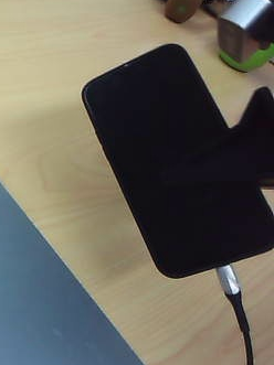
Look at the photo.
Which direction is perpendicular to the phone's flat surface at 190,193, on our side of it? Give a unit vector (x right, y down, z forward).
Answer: [-0.16, -0.14, -0.98]
